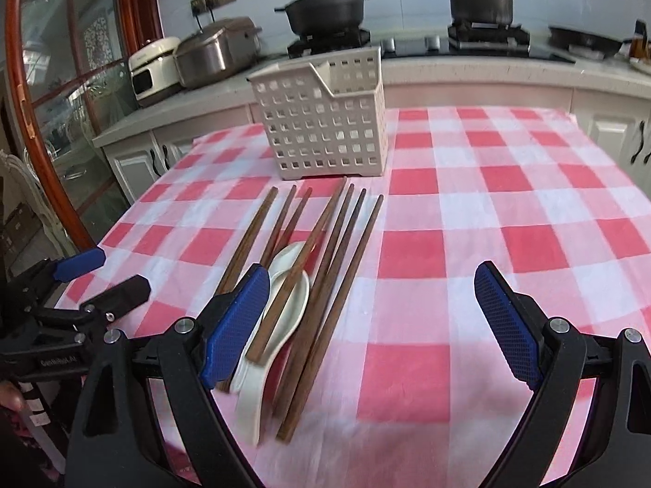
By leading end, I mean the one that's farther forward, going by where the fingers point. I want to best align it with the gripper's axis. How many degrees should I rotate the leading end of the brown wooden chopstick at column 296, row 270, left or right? Turn it left by 10°
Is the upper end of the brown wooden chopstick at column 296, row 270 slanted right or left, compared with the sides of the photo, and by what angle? Right by 28°
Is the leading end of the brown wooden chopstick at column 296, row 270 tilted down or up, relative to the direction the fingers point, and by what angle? Up by 14°
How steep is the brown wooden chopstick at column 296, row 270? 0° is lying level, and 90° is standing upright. 7°
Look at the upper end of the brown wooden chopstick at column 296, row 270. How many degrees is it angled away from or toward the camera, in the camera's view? Away from the camera by 46°
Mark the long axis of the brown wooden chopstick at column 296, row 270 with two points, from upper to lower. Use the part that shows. column 345, row 178 and column 249, row 361
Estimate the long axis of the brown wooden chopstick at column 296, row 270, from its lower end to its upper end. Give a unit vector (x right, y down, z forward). x=0.29, y=-0.62, z=0.73
